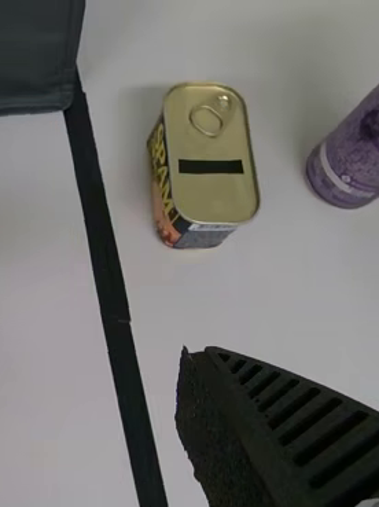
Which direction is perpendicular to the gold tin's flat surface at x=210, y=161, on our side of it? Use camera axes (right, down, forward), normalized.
[0.29, -0.34, -0.89]

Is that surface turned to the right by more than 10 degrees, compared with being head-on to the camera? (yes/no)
yes

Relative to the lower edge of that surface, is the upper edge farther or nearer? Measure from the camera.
farther

